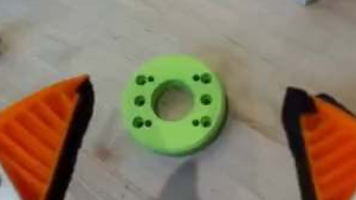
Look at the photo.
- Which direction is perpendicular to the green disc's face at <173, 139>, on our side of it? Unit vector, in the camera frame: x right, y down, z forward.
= [-0.15, -0.33, -0.93]
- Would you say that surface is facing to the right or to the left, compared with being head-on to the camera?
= to the left
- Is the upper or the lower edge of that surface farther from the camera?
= the upper edge
